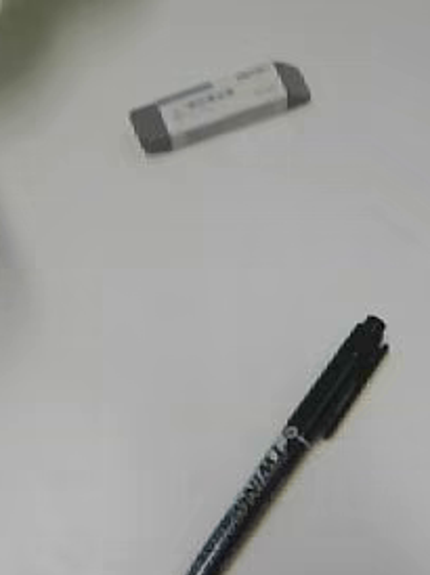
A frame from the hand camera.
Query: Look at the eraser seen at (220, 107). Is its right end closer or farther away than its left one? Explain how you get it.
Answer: Ends: right (305, 76); left (136, 136)
Axis, left to right (right, down, forward): (0.94, -0.34, 0.11)
Result: Farther away.
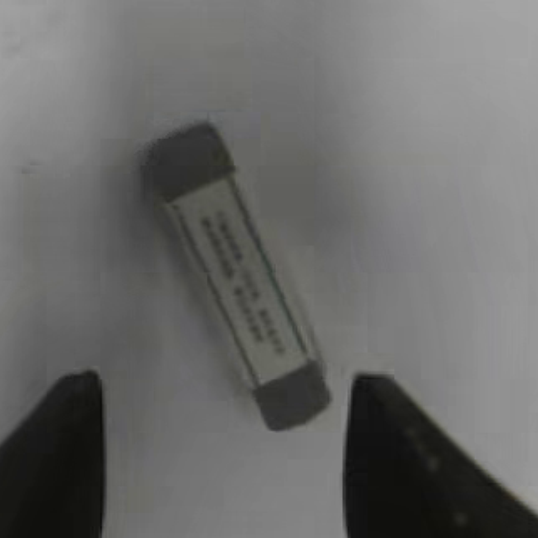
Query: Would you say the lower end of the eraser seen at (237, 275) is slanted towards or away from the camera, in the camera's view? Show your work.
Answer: Ends: lower (305, 421); upper (171, 134)
Axis, upper to lower (right, down, forward): (0.37, 0.83, 0.42)
Result: Away from the camera.
